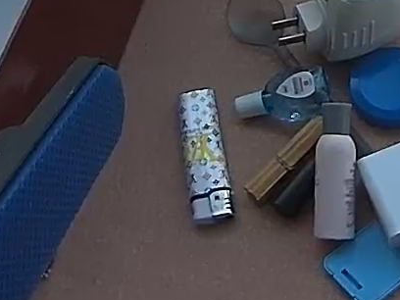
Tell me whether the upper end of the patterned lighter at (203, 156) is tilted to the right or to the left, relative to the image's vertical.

to the left

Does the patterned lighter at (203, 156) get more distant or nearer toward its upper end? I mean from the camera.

more distant

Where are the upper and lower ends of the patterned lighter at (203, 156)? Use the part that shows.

(194, 89) and (215, 223)

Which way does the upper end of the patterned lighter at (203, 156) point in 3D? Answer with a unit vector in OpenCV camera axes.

(-0.11, -0.90, 0.43)

